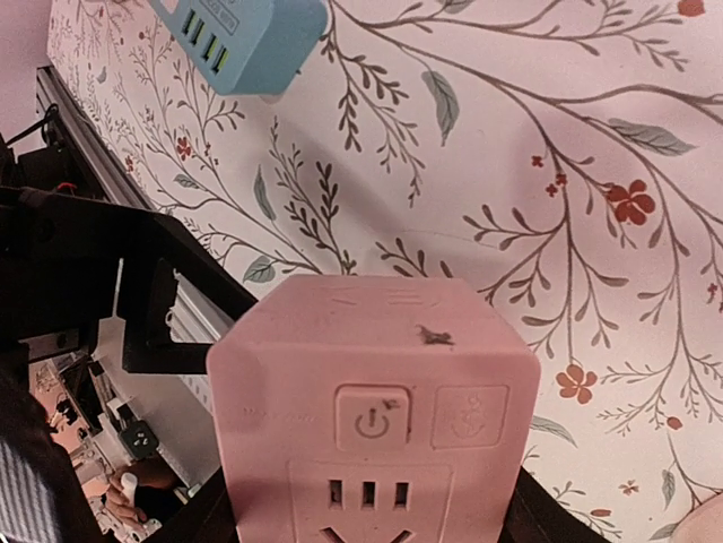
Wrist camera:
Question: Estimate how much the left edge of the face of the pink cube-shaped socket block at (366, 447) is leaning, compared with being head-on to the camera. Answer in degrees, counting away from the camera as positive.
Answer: 2

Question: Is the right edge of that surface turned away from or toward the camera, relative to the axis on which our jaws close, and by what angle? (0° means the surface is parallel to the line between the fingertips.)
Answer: toward by 2 deg

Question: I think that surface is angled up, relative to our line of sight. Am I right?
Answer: no

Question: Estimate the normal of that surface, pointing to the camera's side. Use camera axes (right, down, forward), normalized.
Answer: x=-0.05, y=0.17, z=-0.98

